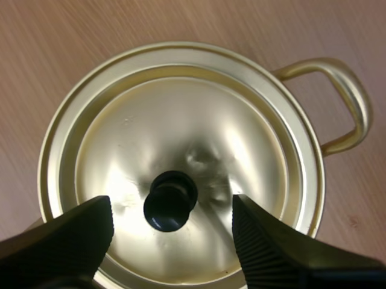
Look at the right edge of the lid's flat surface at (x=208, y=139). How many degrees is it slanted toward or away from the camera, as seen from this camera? 0 degrees
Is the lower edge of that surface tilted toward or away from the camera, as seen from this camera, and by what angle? 4 degrees away
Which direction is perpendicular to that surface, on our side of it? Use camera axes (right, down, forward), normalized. [-0.06, 0.09, -0.99]
